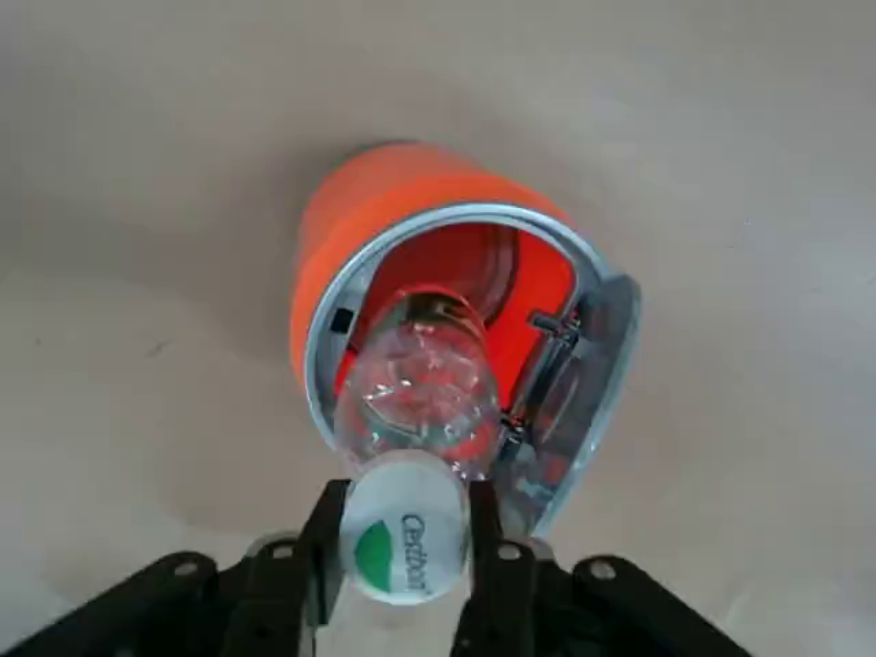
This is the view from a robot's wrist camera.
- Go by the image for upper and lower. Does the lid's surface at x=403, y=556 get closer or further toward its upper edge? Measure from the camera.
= Closer
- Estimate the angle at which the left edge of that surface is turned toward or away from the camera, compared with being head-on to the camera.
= Toward the camera by 2 deg
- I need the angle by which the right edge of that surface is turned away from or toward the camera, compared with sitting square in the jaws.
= Away from the camera by 6 deg
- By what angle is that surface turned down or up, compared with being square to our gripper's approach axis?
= Down by 5 deg
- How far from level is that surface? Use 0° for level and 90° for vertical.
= 12 deg
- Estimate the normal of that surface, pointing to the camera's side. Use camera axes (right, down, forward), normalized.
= x=0.08, y=0.20, z=-0.98
